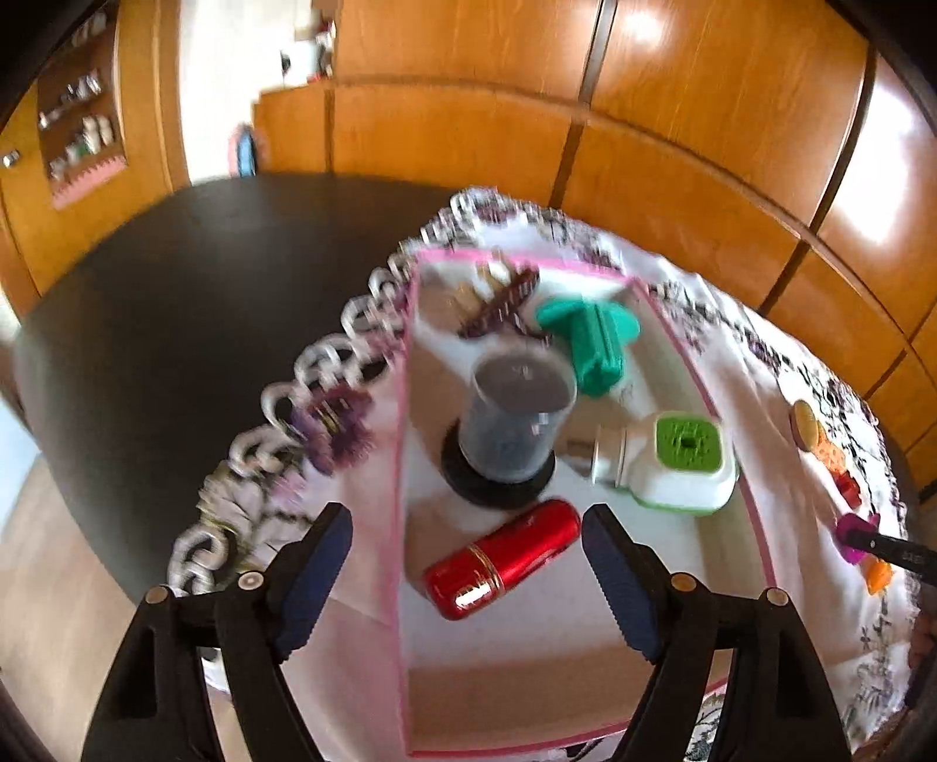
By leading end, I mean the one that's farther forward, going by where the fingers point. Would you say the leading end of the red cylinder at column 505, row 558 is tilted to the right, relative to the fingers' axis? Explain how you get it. Ends: right column 574, row 508; left column 433, row 603
Axis, left to right (right, down, forward): [0.81, -0.34, 0.47]
Fingers: [-0.02, -0.19, 0.98]
Result: Yes.
